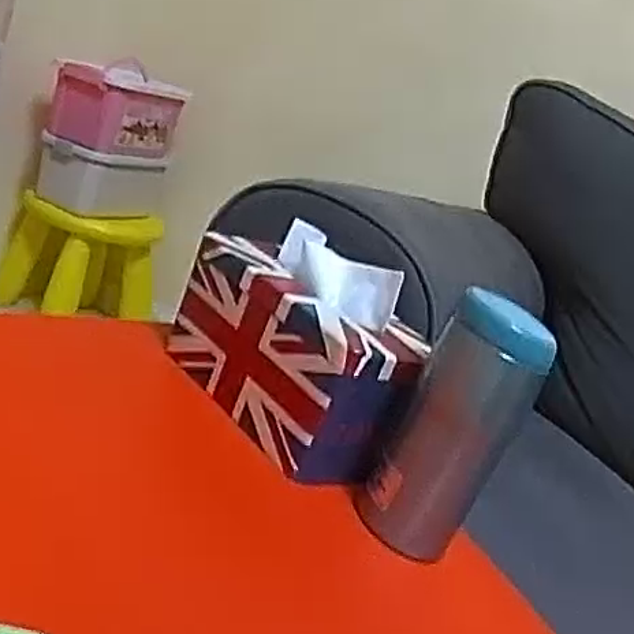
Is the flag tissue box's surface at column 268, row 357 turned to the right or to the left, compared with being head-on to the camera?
left
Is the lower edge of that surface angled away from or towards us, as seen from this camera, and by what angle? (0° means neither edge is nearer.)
towards by 3 deg
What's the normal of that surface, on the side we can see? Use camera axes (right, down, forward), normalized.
[-0.69, -0.07, -0.72]
